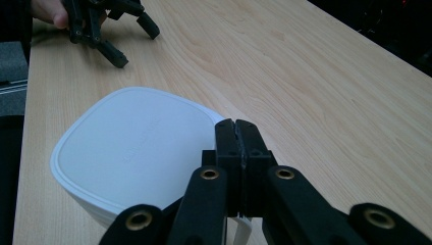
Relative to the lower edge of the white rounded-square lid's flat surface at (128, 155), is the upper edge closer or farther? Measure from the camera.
farther
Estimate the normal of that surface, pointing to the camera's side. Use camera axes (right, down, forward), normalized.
[0.05, -0.53, -0.85]
